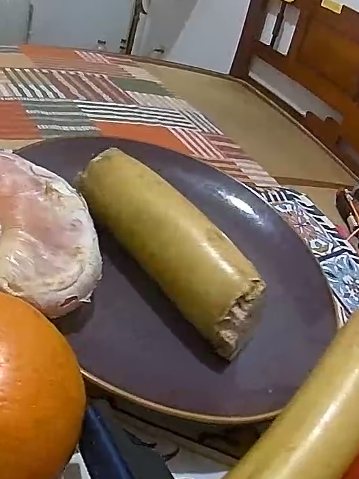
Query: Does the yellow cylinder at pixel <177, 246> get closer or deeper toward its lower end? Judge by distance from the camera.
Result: Closer.
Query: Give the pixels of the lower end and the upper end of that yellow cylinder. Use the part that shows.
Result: <254, 339> and <92, 159>
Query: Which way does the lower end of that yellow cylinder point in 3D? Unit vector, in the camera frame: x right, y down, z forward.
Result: [0.63, 0.65, -0.43]
